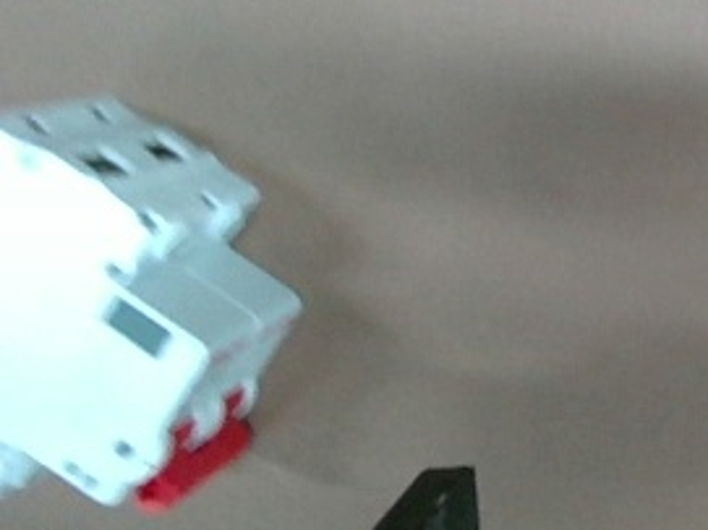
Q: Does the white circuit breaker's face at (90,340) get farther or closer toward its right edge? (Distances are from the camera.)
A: closer
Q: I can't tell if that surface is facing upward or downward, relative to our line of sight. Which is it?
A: down
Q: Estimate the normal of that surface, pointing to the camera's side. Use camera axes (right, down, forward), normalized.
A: x=-0.37, y=0.26, z=-0.89
